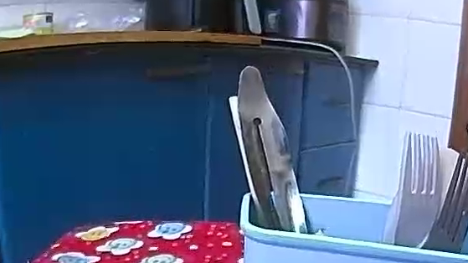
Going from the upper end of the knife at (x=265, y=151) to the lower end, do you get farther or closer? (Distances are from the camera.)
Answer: Closer
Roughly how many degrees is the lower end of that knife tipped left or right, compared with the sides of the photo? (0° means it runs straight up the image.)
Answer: 14° right
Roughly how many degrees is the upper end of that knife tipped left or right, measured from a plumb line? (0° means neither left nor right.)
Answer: 17° left
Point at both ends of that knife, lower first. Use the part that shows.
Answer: (x=285, y=236) and (x=244, y=67)
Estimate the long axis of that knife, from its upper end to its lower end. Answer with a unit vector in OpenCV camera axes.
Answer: (0.23, 0.94, -0.25)
